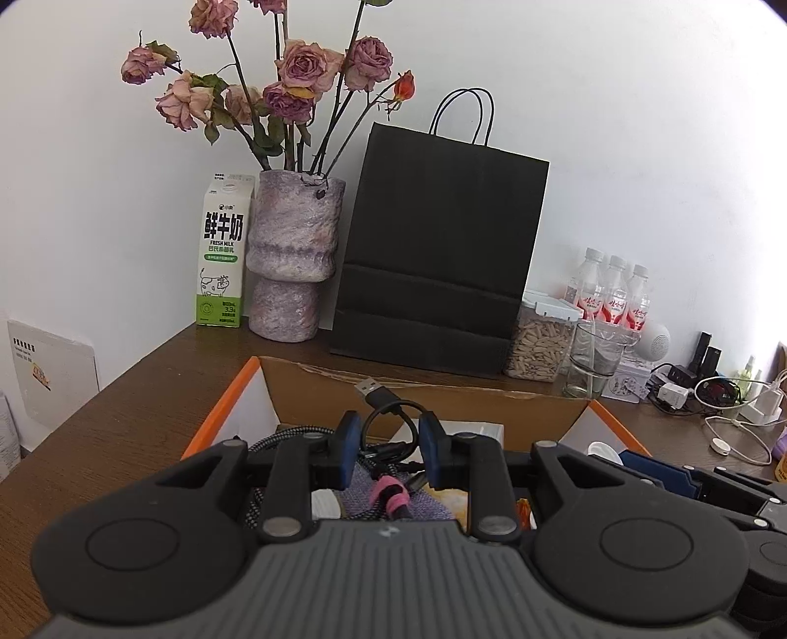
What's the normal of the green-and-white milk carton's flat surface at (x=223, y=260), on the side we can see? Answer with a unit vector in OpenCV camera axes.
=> x=0.27, y=0.30, z=-0.92
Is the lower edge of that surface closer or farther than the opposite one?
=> farther
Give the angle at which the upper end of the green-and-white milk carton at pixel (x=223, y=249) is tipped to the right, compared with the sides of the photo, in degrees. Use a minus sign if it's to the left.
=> 5
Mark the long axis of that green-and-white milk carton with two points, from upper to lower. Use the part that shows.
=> (x=232, y=173) and (x=219, y=325)
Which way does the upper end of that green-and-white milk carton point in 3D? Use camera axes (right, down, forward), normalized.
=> x=0.16, y=-0.95, z=-0.26
